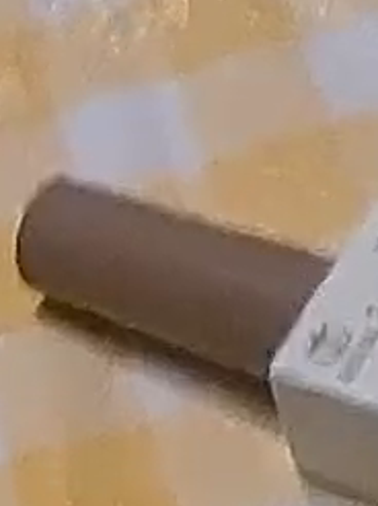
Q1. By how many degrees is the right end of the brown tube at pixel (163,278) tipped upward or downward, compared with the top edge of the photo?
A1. 20 degrees down

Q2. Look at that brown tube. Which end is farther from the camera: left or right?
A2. left

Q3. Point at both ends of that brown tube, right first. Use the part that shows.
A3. (308,331) and (20,224)

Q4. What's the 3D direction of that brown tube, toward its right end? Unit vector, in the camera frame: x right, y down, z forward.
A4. (0.80, 0.28, -0.53)

